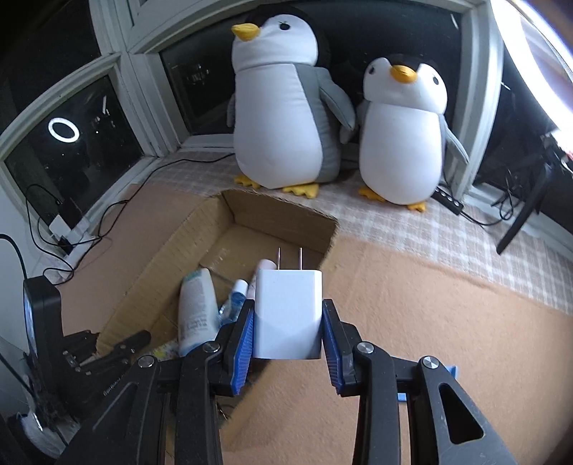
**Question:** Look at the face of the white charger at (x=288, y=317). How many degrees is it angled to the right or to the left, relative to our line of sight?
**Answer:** 1 deg left

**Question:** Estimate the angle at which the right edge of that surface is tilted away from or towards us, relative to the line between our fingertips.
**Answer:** 1 deg towards

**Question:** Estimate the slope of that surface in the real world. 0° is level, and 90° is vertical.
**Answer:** 20 deg

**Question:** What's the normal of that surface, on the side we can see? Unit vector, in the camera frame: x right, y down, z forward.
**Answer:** [-0.03, -0.38, -0.93]

